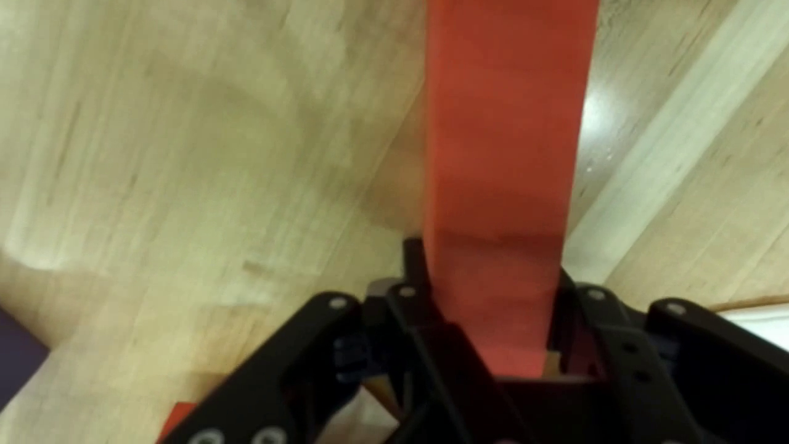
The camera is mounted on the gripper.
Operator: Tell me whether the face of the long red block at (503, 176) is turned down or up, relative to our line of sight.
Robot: Down
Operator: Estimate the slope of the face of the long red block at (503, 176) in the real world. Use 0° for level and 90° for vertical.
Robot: 8 degrees
